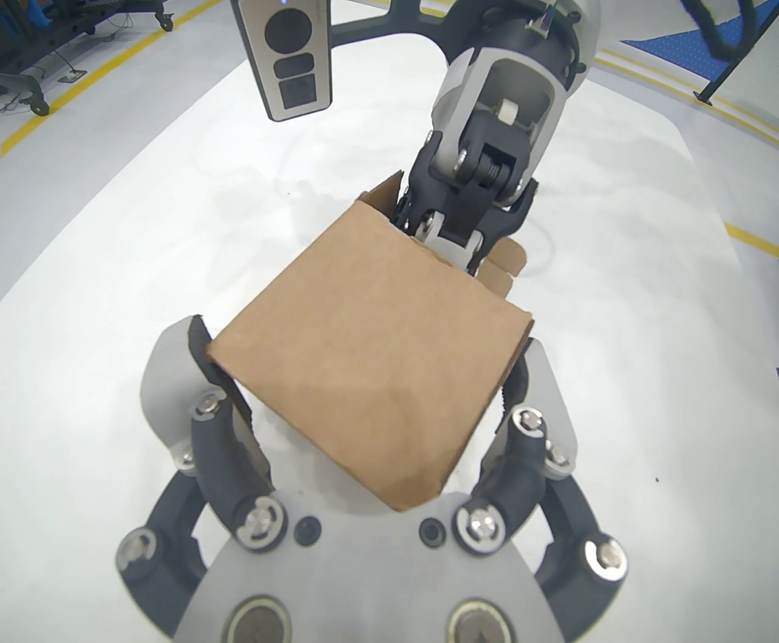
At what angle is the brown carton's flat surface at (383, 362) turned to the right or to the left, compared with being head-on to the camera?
9° to the right
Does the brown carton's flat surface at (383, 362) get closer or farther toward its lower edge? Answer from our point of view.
closer
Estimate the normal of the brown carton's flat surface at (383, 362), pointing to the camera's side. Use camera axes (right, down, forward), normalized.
(0.17, -0.32, -0.93)
